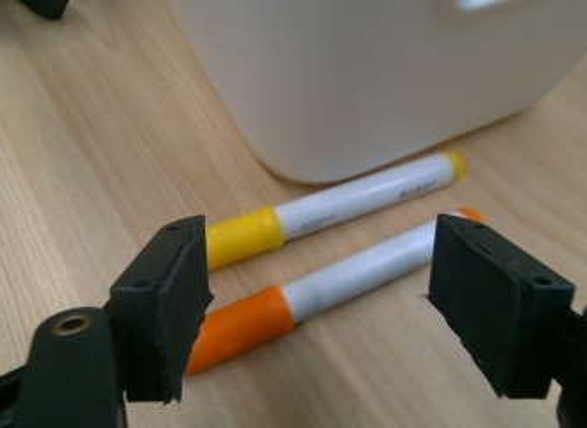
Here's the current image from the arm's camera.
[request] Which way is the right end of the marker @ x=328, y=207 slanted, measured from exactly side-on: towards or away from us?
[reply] Away from us.
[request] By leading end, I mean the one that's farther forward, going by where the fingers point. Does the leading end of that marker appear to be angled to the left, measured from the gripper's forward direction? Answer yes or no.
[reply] No.
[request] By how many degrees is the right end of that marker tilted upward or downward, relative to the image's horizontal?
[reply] 18 degrees upward.
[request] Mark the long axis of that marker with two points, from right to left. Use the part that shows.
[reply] x=463, y=163 and x=203, y=249
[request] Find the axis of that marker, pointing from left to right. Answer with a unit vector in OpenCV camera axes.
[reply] [0.92, -0.30, 0.24]
